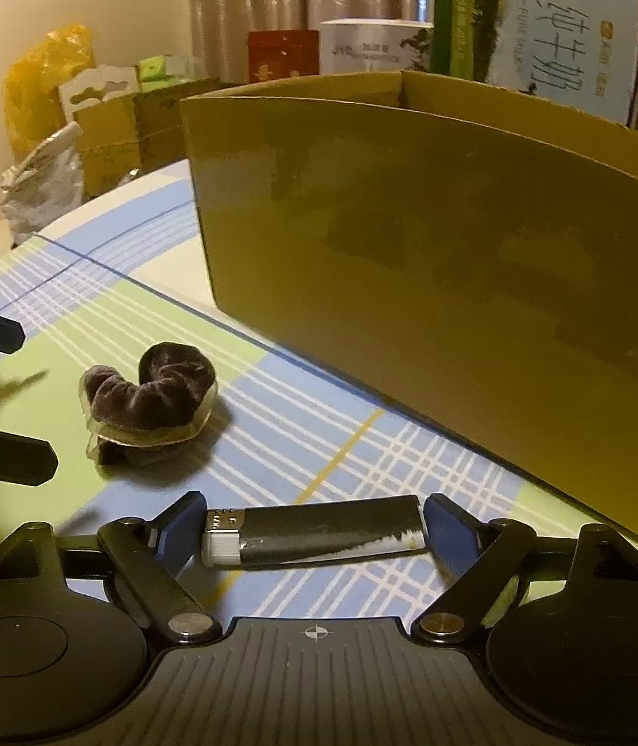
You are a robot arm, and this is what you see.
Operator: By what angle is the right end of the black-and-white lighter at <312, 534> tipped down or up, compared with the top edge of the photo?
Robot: up by 6 deg
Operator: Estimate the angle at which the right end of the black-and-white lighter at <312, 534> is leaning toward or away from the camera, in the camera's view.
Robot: away by 3 deg
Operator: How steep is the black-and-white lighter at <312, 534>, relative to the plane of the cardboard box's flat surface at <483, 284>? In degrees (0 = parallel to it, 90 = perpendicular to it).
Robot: 45 deg
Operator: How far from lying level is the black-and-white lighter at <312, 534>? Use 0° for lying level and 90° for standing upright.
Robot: 1 deg
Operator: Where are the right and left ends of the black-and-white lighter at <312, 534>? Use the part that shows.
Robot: <423, 520> and <200, 541>
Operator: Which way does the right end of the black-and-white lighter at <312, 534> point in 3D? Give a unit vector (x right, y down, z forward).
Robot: [0.99, -0.07, 0.09]
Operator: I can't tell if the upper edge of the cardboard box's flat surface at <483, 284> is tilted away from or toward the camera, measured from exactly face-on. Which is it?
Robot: toward
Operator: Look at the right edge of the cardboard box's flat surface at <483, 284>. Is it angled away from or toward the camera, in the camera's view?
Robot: toward
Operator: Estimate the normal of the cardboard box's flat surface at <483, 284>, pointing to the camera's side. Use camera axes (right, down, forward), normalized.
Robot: [-0.62, 0.56, -0.54]
